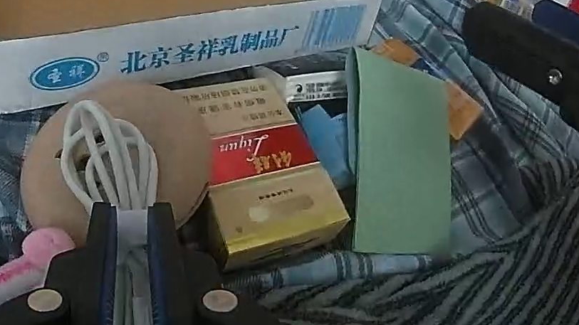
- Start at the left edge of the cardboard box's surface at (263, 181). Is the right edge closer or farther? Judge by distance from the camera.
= farther
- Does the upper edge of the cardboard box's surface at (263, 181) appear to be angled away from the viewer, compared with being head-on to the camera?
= yep
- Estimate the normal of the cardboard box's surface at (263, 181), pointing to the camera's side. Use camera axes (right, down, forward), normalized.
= x=0.29, y=-0.61, z=-0.74
